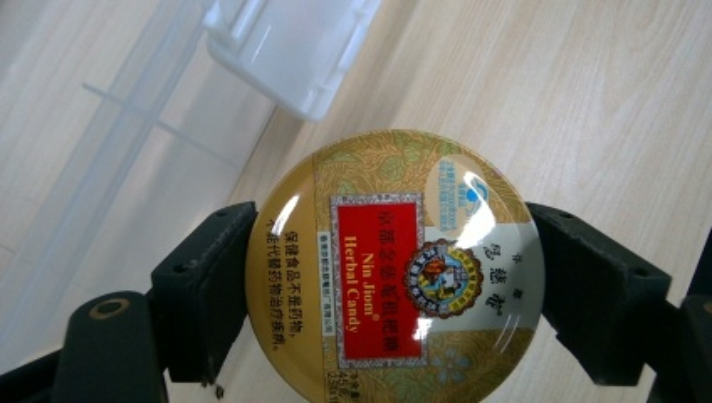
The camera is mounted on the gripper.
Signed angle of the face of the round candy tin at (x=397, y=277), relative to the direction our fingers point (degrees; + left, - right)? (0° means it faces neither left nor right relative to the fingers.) 2
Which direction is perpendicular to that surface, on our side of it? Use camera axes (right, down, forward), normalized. [-0.03, -0.01, -1.00]
